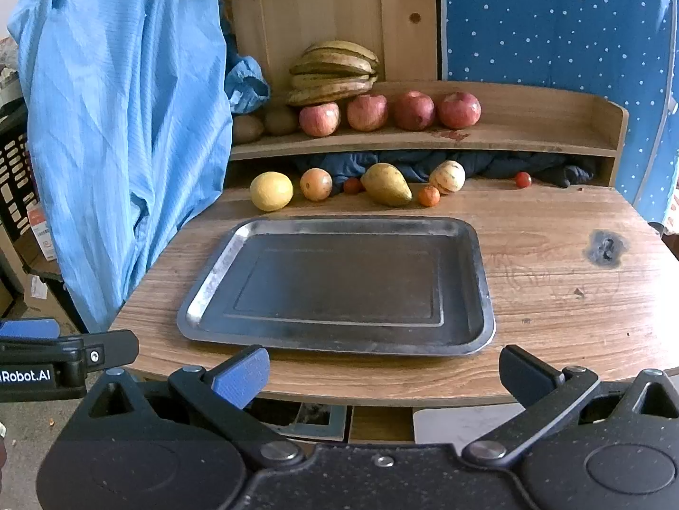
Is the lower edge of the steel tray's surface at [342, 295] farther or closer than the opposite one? Closer.
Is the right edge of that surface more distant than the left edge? No.
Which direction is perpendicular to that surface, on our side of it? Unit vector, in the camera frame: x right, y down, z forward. [-0.13, -0.78, -0.61]
